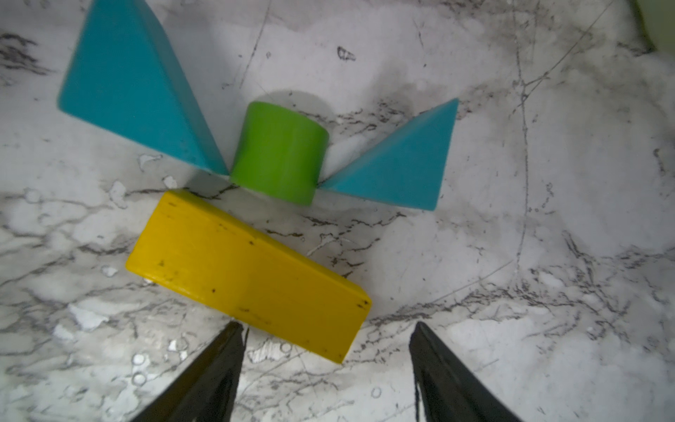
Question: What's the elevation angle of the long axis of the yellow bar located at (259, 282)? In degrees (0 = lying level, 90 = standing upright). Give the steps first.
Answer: Ends: right (361, 335); left (144, 221)
Axis, left to right (right, down, forward): (0.83, 0.50, 0.26)
Up: (0.24, 0.08, -0.97)
Result: 1 degree

